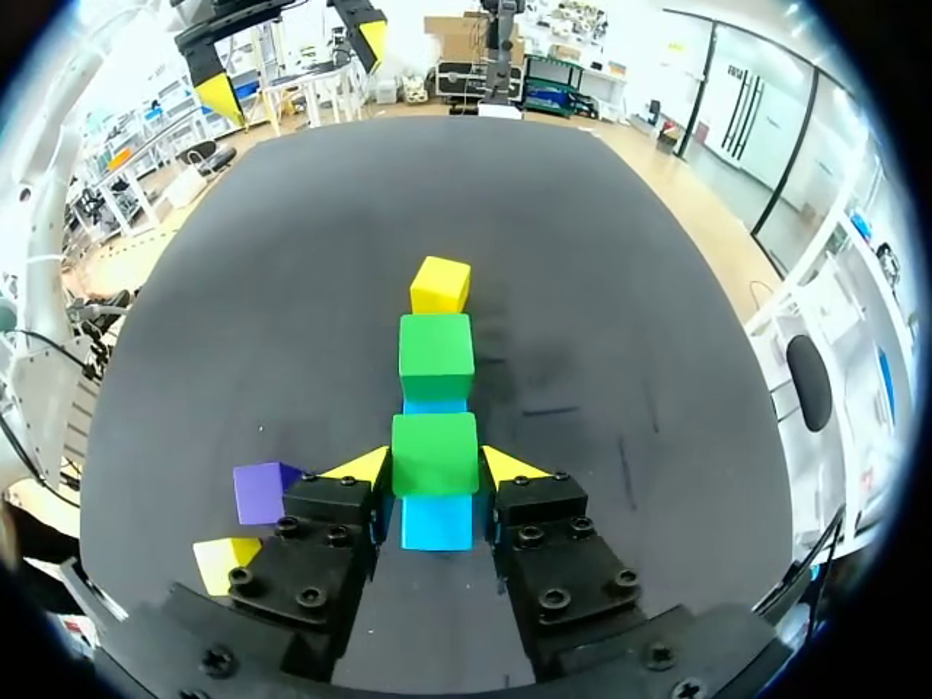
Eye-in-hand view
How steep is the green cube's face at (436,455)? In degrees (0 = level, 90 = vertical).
1 deg
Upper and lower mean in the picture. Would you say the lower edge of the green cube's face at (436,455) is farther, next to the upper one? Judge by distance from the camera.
No
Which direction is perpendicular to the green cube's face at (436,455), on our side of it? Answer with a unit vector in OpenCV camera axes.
(0.09, -0.51, -0.86)
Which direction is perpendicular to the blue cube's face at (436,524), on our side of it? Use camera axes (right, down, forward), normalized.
(0.07, -0.49, -0.87)
